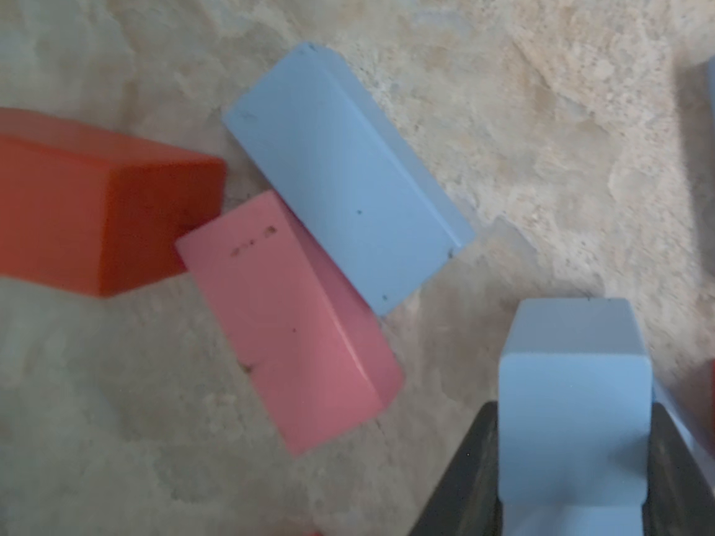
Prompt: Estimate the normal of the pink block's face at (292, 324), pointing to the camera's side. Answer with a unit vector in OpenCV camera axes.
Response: [-0.43, 0.27, -0.86]

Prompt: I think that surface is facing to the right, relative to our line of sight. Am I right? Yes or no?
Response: no

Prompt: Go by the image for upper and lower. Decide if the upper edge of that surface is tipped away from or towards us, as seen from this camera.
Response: towards us

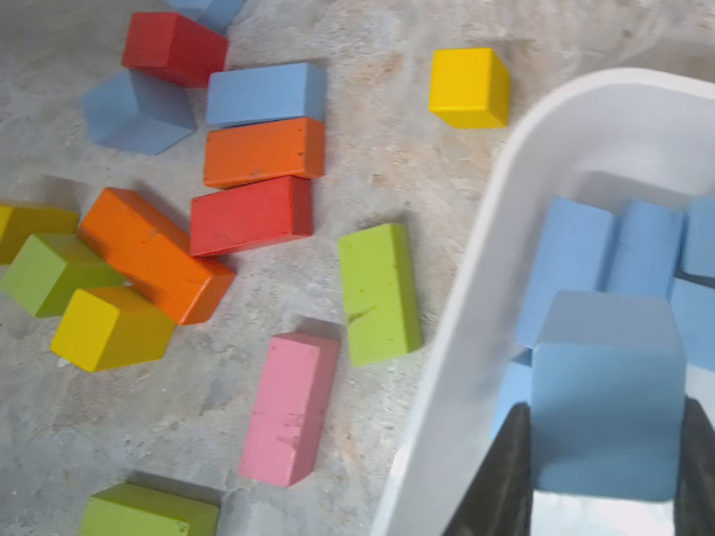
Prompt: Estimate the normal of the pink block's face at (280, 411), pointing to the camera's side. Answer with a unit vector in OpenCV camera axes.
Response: [-0.58, -0.02, -0.81]

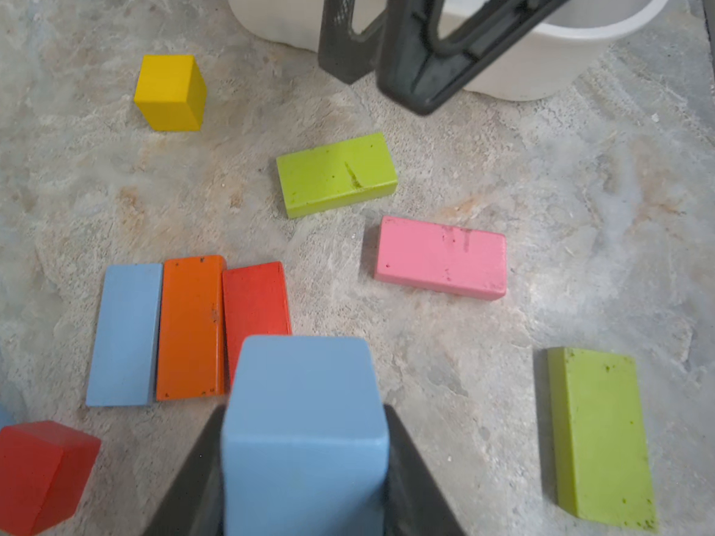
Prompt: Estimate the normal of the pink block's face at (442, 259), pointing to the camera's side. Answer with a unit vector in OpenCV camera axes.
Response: [0.07, -0.21, -0.97]

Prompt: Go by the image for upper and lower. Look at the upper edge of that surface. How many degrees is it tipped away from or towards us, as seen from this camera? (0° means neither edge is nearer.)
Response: 14° away from us

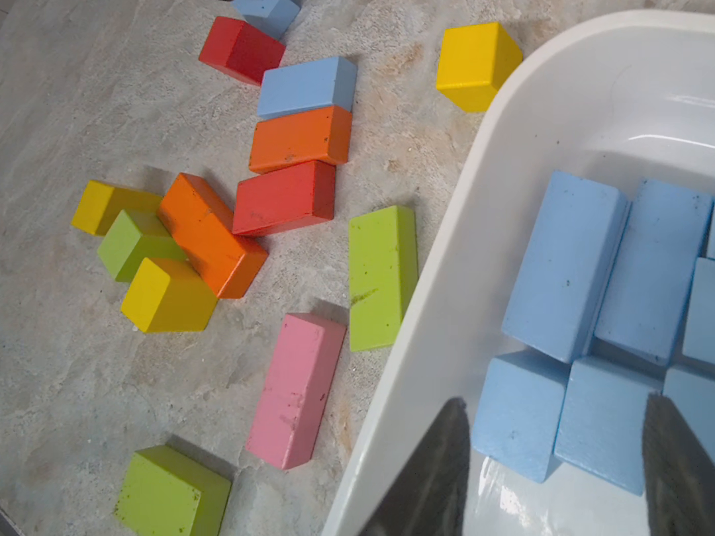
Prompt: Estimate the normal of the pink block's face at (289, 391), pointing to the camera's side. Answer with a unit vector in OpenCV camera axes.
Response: [-0.67, -0.09, -0.74]

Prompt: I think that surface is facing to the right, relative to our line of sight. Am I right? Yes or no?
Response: no

